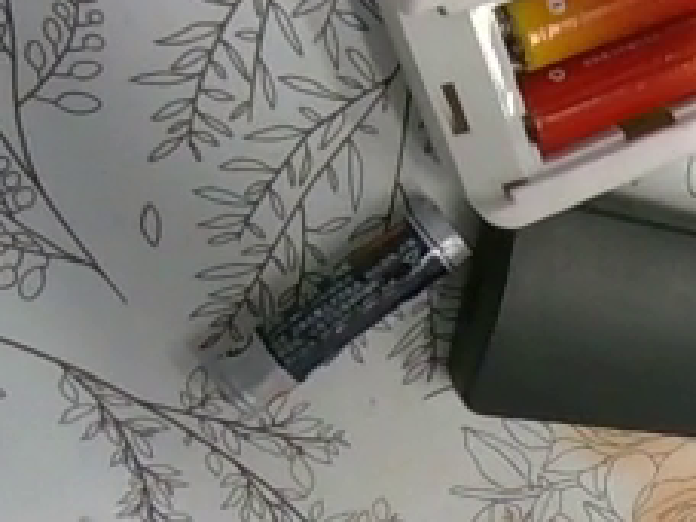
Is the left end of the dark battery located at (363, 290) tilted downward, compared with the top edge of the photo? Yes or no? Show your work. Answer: Ends: left (274, 360); right (451, 222)
Result: yes
